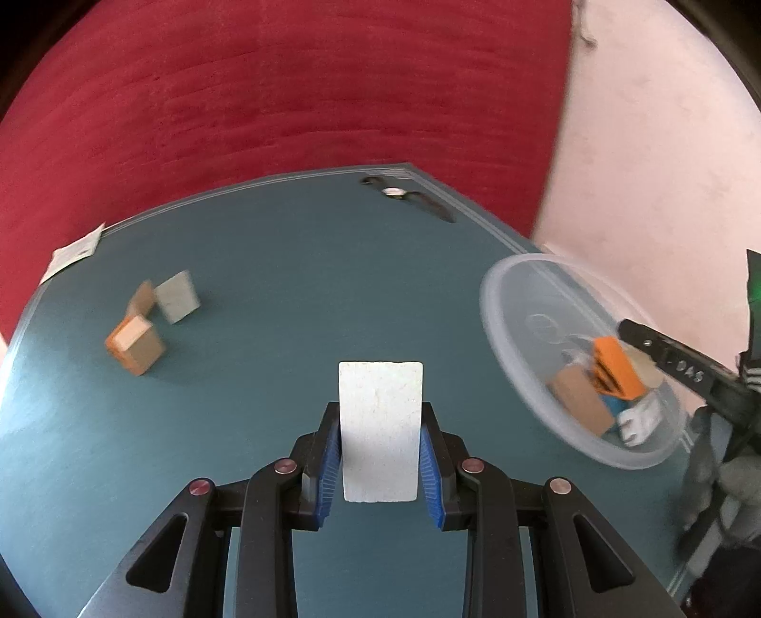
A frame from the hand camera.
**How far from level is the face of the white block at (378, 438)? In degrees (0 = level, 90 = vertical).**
48 degrees.

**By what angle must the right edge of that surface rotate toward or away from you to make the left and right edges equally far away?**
0 degrees.

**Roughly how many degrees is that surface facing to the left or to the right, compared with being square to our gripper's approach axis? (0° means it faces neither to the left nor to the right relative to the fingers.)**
0 degrees.

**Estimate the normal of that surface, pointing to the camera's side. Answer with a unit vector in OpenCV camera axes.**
[0.01, 0.01, -1.00]

